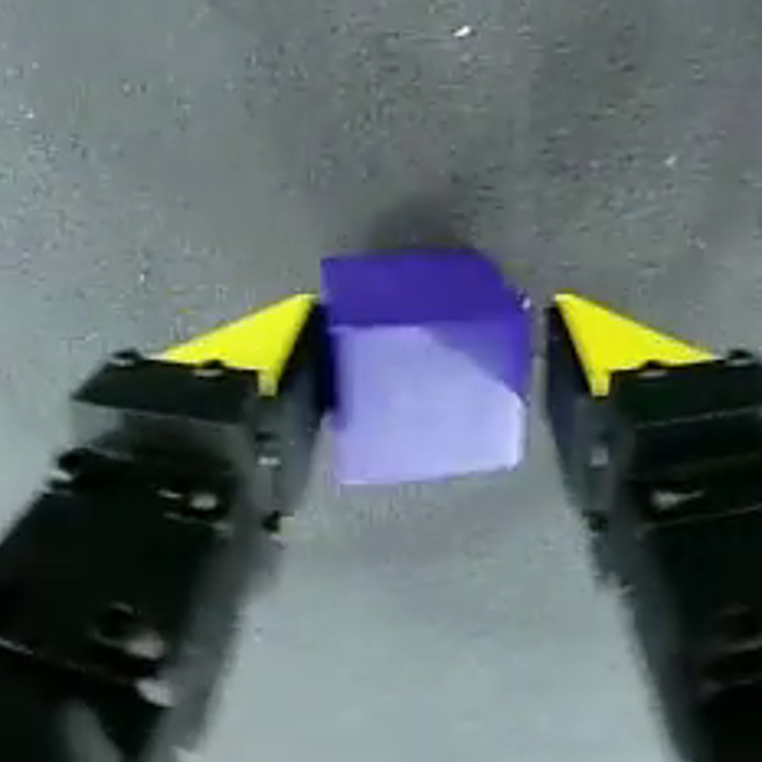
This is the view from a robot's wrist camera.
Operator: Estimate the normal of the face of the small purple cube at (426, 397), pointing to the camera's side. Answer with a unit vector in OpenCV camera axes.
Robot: x=0.04, y=0.53, z=-0.85
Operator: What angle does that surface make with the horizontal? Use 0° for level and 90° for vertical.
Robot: 9°
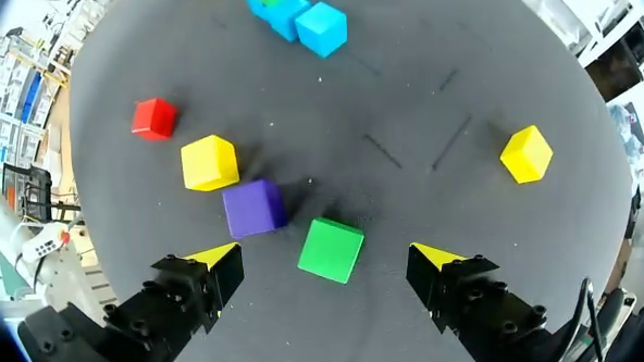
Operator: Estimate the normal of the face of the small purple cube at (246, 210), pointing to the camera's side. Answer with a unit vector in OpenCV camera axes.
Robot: x=-0.11, y=-0.09, z=-0.99
